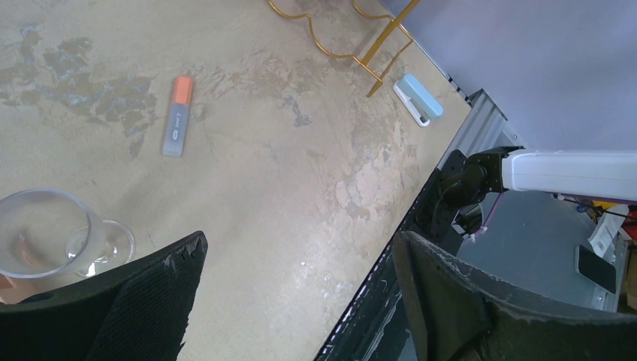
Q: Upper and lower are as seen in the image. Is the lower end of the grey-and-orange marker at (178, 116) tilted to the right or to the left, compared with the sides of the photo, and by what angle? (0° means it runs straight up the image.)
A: 9 degrees left.
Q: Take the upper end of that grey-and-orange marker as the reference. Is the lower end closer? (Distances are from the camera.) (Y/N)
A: Y
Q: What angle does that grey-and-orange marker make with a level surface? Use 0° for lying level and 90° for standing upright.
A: 5 degrees.
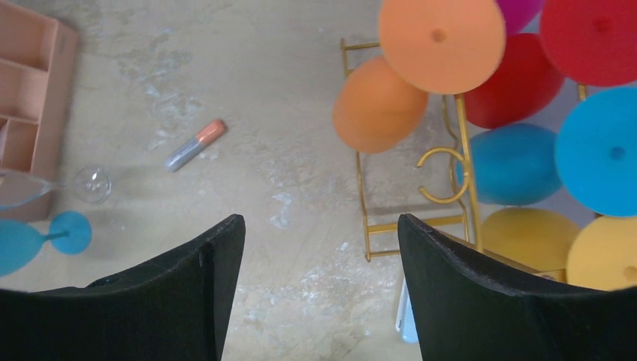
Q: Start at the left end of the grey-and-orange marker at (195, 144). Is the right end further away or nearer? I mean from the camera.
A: Nearer.
